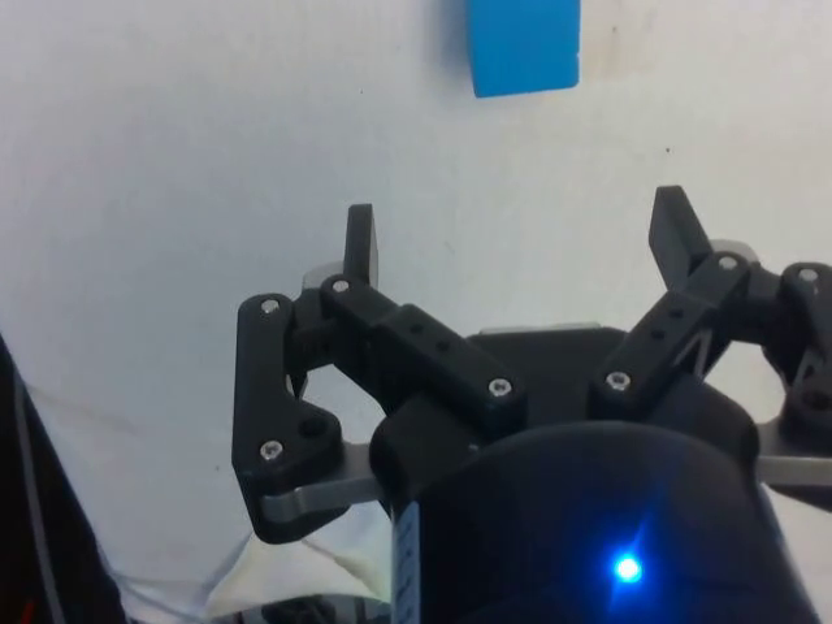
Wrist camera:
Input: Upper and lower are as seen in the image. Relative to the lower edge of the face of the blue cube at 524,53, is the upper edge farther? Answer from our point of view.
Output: no
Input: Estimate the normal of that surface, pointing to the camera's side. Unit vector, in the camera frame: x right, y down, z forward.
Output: x=-0.07, y=0.60, z=-0.80
